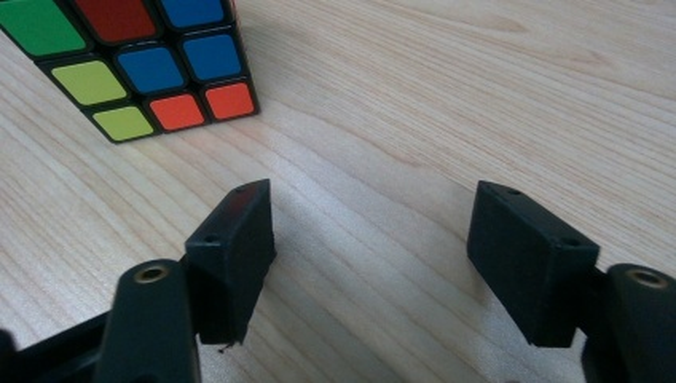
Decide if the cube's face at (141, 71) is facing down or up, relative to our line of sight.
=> down
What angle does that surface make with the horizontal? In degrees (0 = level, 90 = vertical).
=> 88 deg
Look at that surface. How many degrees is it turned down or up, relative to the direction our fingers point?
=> 41 deg down
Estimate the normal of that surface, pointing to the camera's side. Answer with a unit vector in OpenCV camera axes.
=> (0.26, 0.83, -0.50)
